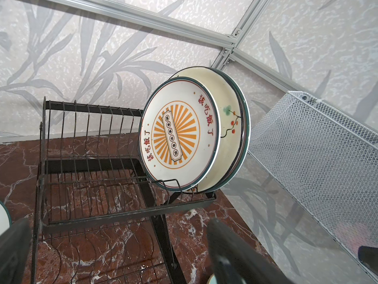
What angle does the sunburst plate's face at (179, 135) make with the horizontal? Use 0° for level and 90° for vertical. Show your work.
Normal (right, down, forward): x=-0.65, y=-0.07, z=-0.76
Up: x=0.51, y=-0.68, z=-0.52
Result: 84°
